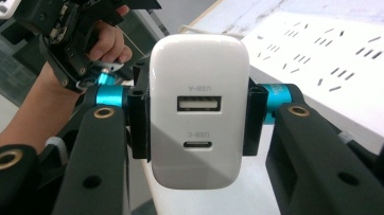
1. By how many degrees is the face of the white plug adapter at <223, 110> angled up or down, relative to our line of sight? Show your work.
Normal (right, down, forward): [0.03, 0.30, -0.95]
Result: 18° down
